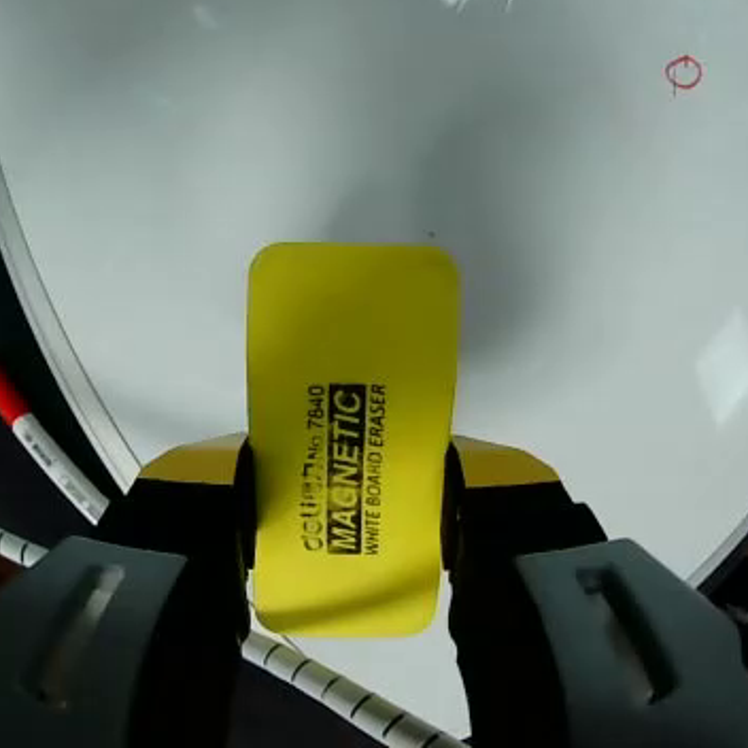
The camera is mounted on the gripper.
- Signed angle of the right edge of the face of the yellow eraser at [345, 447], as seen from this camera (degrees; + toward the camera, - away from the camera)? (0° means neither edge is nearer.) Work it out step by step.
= Normal (right, down, forward): (0.07, 0.14, -0.99)
Result: 0
